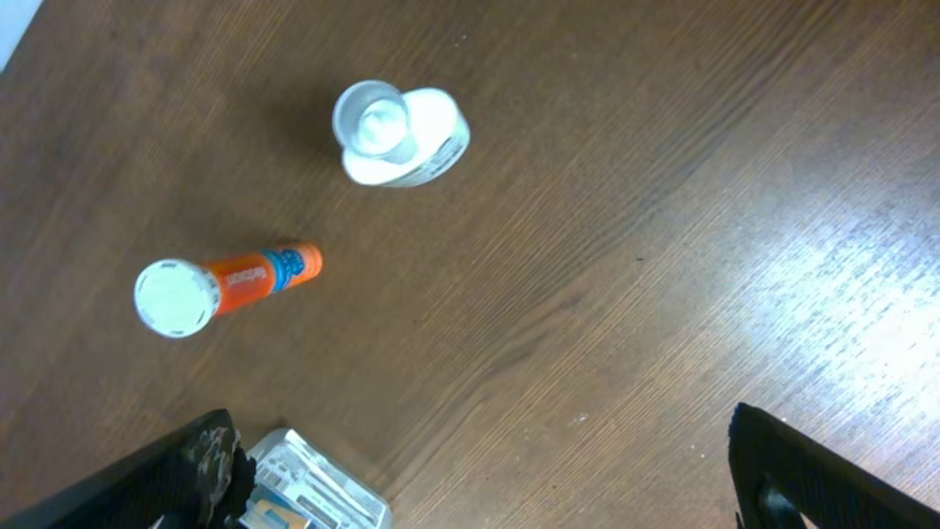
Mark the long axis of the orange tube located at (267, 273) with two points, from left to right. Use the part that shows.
(208, 293) and (321, 255)
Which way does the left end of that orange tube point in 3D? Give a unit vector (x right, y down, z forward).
[-0.07, 0.14, -0.99]
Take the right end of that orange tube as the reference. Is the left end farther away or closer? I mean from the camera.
closer
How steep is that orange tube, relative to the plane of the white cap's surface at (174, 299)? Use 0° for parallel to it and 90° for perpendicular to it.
87 degrees
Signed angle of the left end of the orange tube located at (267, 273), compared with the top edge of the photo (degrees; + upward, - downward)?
-19
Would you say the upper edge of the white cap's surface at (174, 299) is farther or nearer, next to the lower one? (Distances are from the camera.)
nearer
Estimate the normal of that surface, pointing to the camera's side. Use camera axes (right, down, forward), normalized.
[-0.02, 0.15, -0.99]
